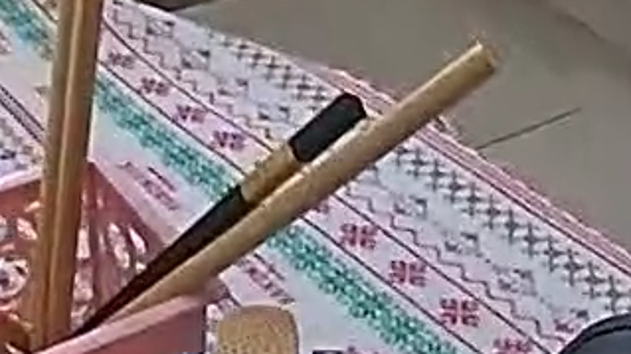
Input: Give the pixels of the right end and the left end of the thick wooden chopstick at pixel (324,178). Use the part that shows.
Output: (491,51) and (155,302)
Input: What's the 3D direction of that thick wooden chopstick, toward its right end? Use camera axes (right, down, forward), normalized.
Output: [0.68, -0.51, -0.54]
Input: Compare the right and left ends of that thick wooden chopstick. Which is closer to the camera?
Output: Right.
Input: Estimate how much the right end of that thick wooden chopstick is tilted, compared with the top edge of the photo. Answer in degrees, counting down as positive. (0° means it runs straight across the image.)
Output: -37
